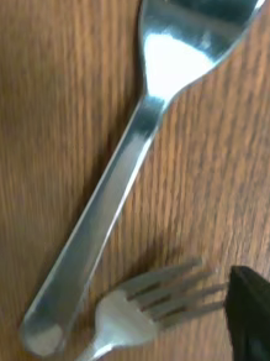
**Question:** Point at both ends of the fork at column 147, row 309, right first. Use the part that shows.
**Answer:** column 219, row 272 and column 72, row 348

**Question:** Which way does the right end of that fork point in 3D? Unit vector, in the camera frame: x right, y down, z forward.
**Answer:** x=0.73, y=-0.53, z=-0.43

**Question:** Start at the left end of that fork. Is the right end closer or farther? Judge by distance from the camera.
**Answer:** Closer.

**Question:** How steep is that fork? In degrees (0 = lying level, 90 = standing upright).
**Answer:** 1°.

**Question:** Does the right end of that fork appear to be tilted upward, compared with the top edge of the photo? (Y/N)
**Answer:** Y

